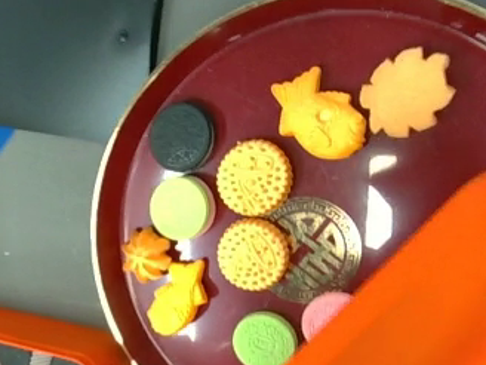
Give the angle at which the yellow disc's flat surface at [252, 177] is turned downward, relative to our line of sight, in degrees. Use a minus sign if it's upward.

5

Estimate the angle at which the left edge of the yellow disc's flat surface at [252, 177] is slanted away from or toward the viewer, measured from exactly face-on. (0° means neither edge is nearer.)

away by 19°

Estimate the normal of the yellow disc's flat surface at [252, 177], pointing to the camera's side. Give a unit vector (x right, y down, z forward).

(-0.34, 0.10, -0.94)

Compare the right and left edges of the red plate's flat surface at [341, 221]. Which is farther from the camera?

left

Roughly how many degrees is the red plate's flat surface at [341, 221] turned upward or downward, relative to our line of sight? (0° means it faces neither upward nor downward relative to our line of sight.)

down by 10°

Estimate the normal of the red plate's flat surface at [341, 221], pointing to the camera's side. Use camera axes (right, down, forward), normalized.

(-0.33, 0.11, -0.94)

